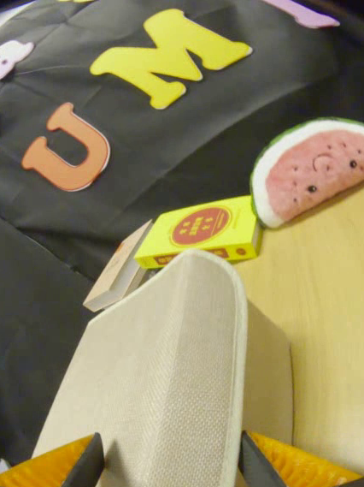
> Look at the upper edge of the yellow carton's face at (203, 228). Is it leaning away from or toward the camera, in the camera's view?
away
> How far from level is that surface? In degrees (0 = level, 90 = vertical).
23 degrees
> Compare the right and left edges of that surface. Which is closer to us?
right
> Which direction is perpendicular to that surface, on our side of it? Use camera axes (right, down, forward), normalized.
[-0.45, -0.68, -0.58]
